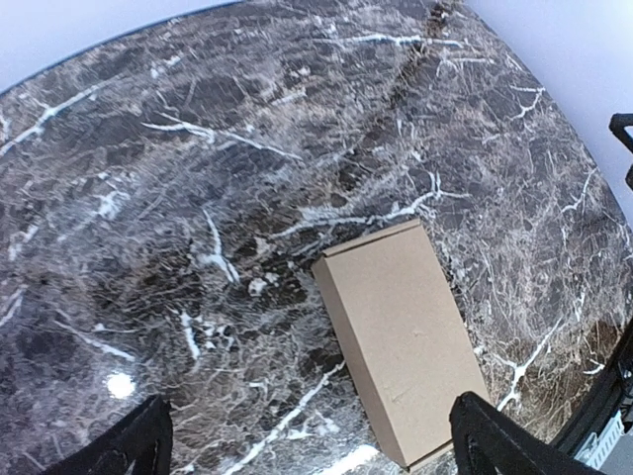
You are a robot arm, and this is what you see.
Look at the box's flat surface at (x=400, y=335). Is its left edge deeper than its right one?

No.

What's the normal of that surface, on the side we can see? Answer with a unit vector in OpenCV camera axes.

[0.19, -0.31, -0.93]

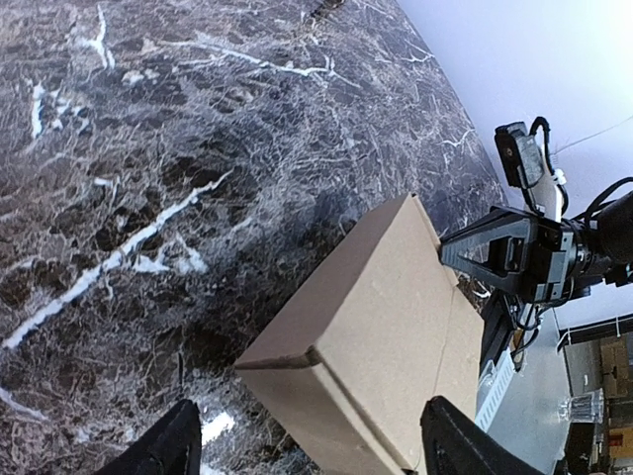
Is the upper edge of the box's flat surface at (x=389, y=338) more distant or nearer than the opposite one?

More distant.

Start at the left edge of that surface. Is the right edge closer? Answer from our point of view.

No.

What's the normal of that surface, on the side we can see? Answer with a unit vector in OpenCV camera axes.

[0.72, -0.39, -0.57]

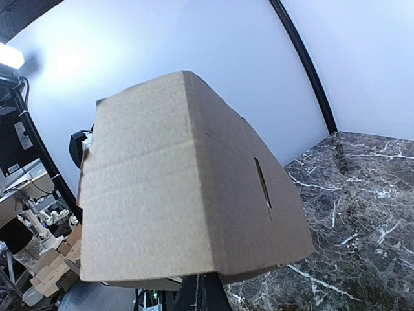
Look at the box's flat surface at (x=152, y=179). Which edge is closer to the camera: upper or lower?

Lower.

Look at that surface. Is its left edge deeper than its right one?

Yes.

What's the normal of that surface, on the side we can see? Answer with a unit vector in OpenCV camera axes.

[-0.23, -0.49, -0.84]

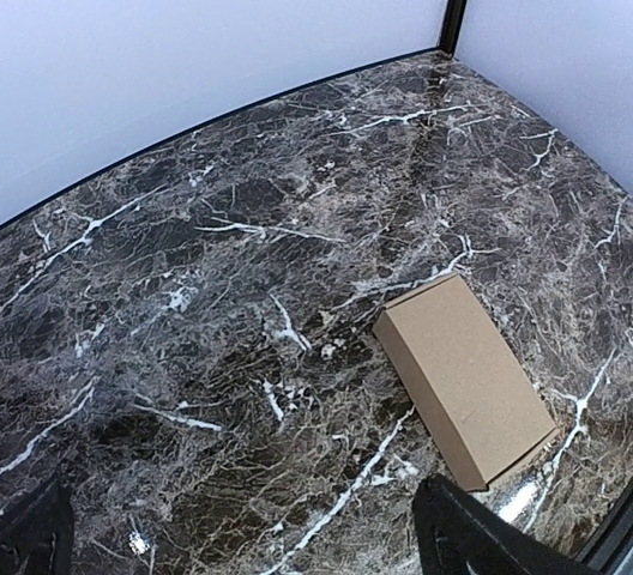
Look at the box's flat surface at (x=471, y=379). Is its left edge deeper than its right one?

No.

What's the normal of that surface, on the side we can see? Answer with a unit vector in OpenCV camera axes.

[0.07, -0.51, -0.86]

